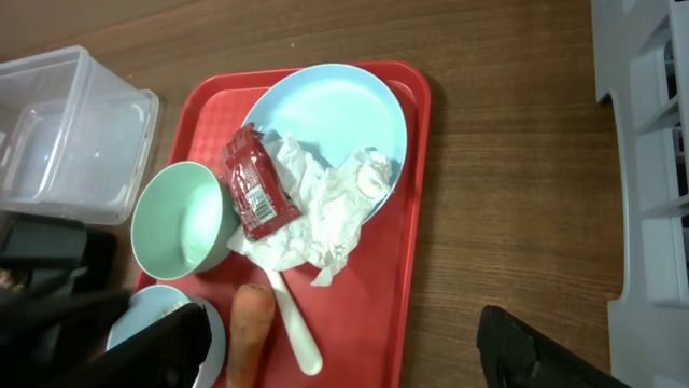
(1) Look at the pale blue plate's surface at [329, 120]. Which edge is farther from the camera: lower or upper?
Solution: The upper edge.
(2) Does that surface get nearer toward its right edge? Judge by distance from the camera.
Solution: Yes.
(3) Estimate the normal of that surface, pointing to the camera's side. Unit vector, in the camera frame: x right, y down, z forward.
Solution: x=-0.38, y=-0.21, z=-0.90
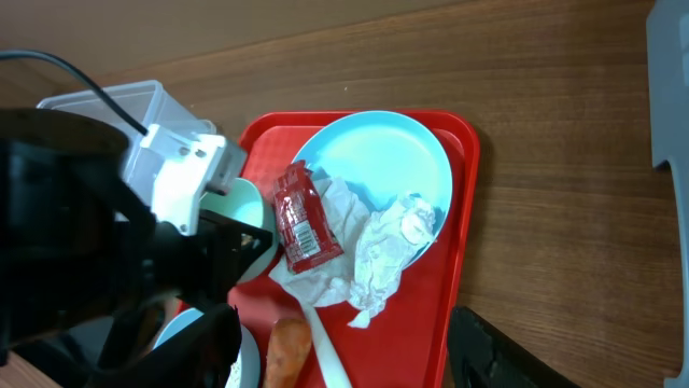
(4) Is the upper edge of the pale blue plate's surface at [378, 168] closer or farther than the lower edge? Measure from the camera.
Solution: Farther.
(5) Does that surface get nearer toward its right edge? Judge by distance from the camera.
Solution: Yes.
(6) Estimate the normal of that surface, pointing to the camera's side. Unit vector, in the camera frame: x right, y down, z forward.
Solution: x=-0.42, y=-0.33, z=-0.84
